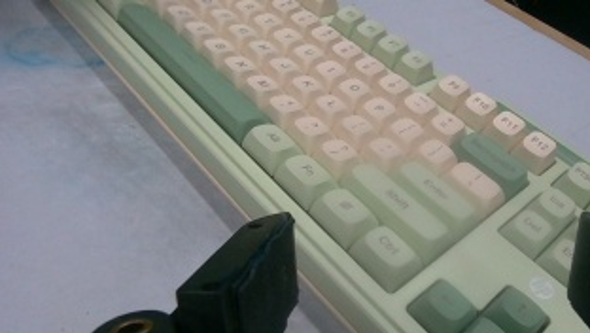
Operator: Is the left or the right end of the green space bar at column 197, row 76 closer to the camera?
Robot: Right.
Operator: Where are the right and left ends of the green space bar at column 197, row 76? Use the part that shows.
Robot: column 256, row 134 and column 124, row 6
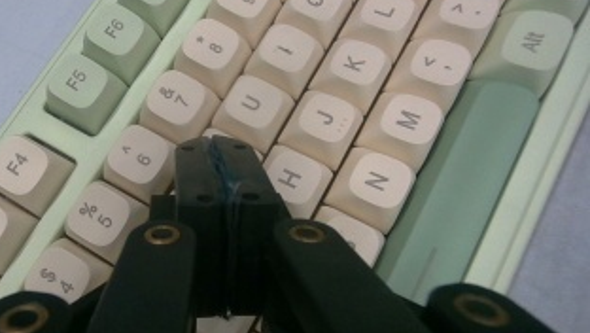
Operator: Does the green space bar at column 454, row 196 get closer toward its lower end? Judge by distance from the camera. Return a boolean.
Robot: True
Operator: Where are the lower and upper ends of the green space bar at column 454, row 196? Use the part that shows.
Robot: column 406, row 297 and column 508, row 83
